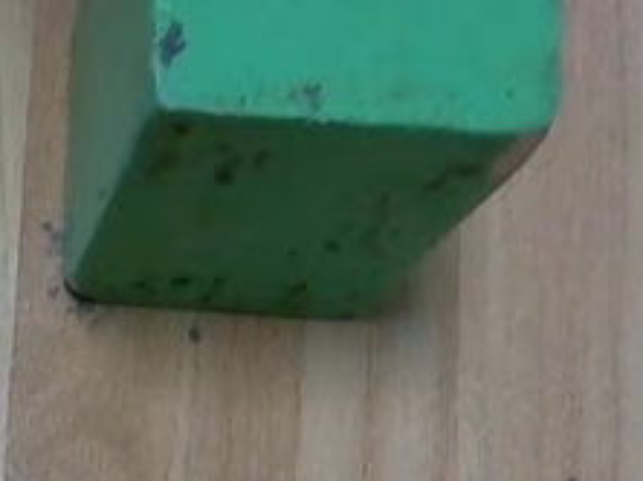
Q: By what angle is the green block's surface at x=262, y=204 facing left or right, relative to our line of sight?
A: Right by 8°.
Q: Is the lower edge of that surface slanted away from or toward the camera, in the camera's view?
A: Away from the camera.
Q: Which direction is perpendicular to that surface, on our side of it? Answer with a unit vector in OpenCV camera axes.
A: (0.10, 0.81, -0.58)
